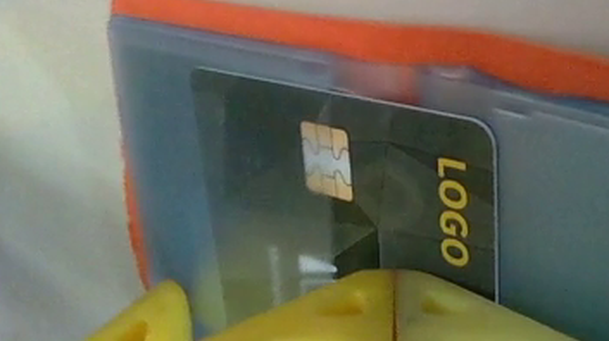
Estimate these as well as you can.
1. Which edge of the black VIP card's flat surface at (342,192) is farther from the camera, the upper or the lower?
The lower edge.
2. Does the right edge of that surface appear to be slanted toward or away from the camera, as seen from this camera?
Toward the camera.
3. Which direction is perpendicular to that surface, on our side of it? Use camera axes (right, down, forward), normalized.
x=-0.64, y=0.34, z=-0.69
